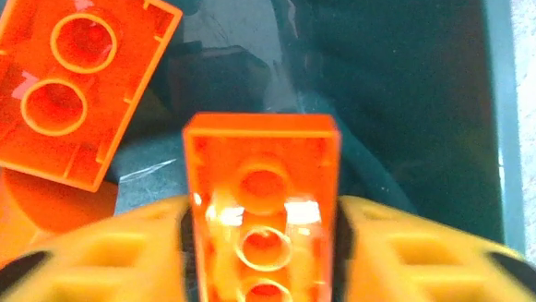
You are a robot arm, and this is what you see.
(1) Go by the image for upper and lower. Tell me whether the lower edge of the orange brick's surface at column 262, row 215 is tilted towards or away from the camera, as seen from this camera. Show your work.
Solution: Normal (right, down, forward): (0.01, 0.43, -0.90)
Result: Away from the camera
